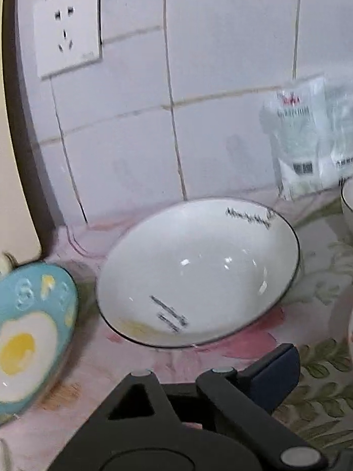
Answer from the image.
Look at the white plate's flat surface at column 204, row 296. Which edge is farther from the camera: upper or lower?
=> the upper edge
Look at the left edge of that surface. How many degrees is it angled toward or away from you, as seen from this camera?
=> away from me by 12 deg
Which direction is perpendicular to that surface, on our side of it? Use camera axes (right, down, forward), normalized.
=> x=-0.16, y=-0.81, z=-0.57
